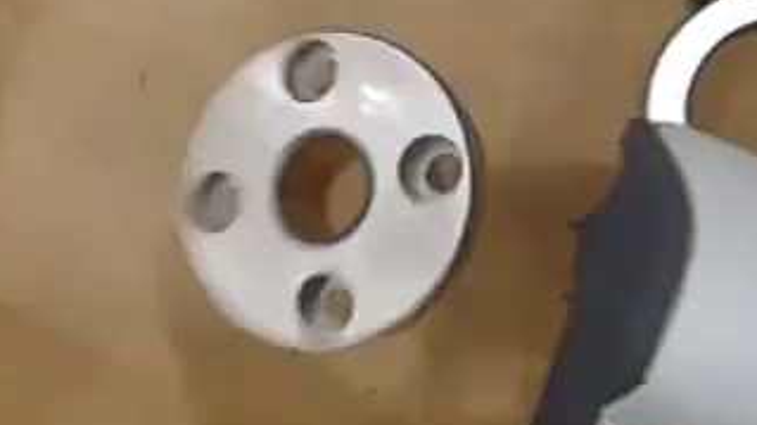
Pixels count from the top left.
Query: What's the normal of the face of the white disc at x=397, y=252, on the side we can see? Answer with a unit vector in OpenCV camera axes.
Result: [-0.14, 0.01, -0.99]
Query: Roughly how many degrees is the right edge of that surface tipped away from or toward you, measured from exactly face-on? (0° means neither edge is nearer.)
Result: 7 deg toward me.
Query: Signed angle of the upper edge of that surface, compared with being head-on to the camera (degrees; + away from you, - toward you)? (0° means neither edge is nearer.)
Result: -3
